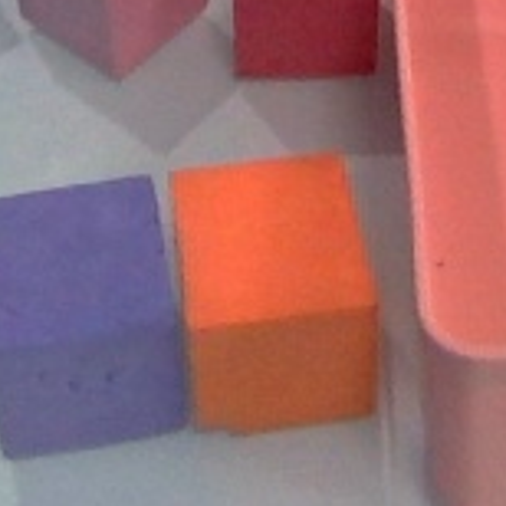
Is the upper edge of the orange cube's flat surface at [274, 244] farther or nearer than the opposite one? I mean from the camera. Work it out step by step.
Normal (right, down, forward): x=-0.02, y=-0.58, z=-0.81
Result: farther
